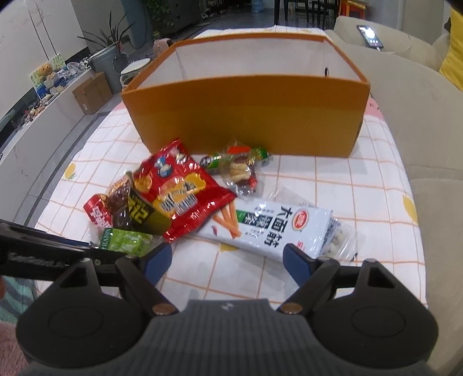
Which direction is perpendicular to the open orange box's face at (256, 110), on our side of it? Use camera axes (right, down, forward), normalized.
[-0.12, 0.80, -0.59]
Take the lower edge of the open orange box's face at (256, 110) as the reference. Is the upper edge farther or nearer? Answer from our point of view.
nearer
